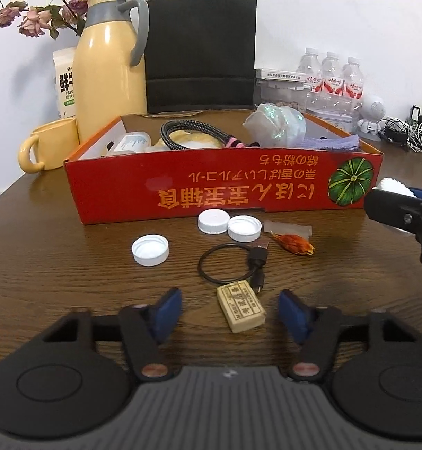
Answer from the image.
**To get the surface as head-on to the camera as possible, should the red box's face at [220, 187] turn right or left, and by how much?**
turn it 8° left

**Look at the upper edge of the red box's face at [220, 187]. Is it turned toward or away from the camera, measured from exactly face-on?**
toward

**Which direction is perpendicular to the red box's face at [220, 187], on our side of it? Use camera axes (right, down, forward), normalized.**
(0.09, 0.60, -0.79)

